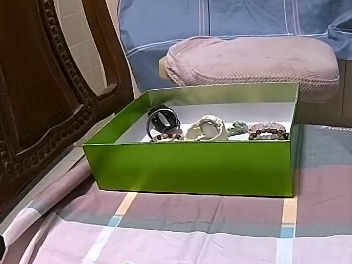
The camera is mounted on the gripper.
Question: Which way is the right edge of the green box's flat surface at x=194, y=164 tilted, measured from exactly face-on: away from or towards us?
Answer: Towards us

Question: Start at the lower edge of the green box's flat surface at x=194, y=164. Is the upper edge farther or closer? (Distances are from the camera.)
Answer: Closer

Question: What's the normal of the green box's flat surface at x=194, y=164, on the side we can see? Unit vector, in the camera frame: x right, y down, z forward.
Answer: x=-0.37, y=0.45, z=-0.81

